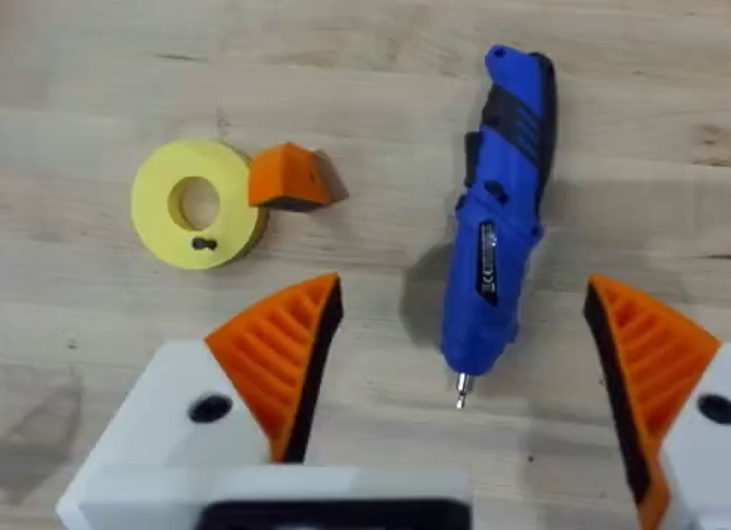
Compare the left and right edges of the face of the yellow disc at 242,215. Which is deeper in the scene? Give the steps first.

Normal (right, down, forward): (-0.23, 0.06, -0.97)
Result: Left.

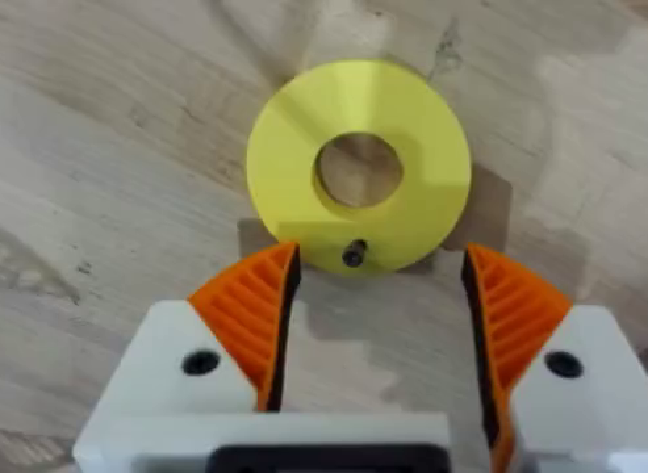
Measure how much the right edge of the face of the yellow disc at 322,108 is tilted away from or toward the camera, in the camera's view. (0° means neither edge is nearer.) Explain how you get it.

Normal (right, down, forward): (-0.10, 0.43, -0.90)
Result: 6 degrees toward.

